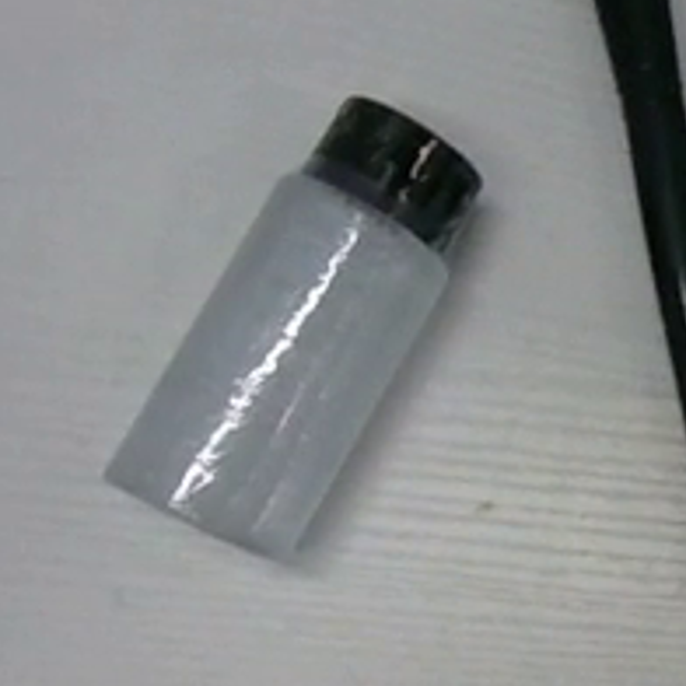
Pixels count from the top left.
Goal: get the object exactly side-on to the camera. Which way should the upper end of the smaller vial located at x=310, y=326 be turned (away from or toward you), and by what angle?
turn it 6 deg toward me

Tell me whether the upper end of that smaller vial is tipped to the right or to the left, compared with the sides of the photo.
to the right

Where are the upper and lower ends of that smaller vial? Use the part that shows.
x=421, y=126 and x=199, y=528

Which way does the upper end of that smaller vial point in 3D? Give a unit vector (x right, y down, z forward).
[0.48, -0.87, 0.10]

